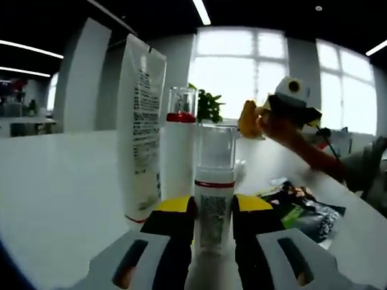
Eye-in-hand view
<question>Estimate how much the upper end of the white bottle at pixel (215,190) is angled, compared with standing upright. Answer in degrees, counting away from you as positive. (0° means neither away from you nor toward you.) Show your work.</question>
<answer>Ends: upper (216,124); lower (212,254)
Axis, lower to upper (right, down, forward): x=0.00, y=-0.99, z=-0.13
Up: x=0.07, y=-0.98, z=-0.17
Result: 2</answer>
